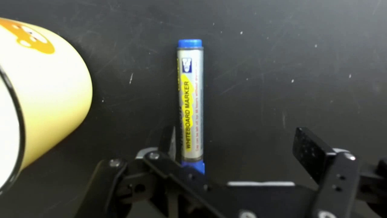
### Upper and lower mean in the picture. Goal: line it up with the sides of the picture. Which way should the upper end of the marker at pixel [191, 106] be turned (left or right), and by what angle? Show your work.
Ends: upper [189, 39]; lower [192, 173]
Result: turn it right by 1 deg

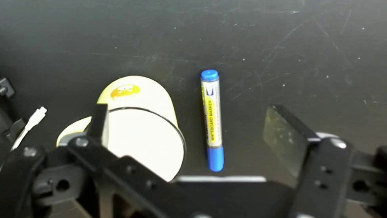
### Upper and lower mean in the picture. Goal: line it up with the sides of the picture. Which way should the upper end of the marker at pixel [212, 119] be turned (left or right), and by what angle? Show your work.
Ends: upper [208, 69]; lower [216, 171]
Result: turn it right by 5 deg

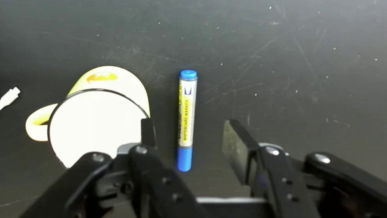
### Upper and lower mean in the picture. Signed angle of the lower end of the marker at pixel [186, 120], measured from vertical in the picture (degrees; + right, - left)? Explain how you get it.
Ends: lower [184, 171]; upper [188, 69]
Result: -2

